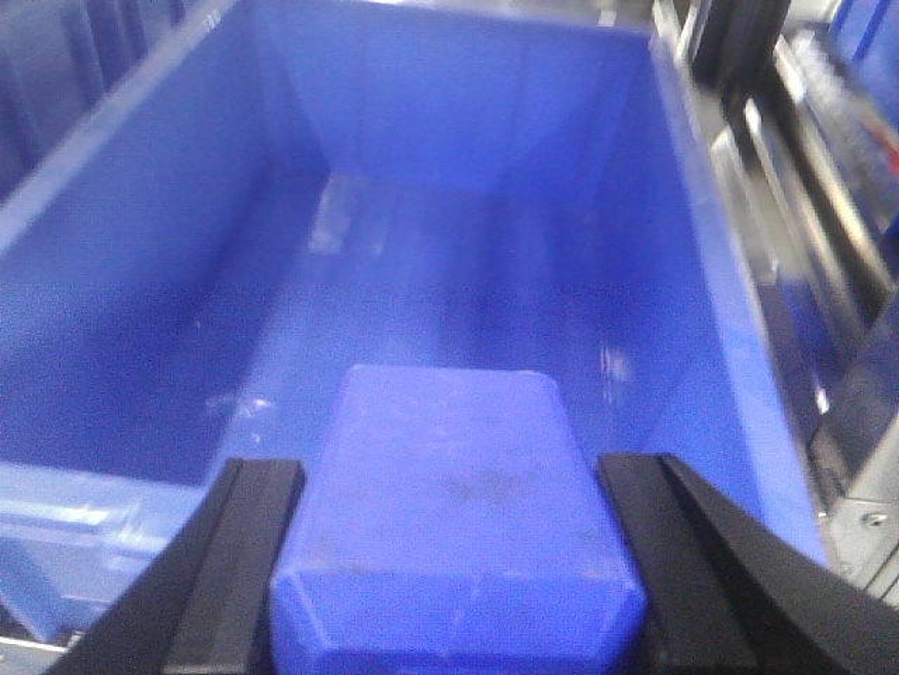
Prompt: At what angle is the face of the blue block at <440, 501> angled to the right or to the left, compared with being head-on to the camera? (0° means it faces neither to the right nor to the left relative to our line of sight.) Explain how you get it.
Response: Normal (right, down, forward): (0.03, -0.91, -0.41)
Result: Right by 2 degrees.

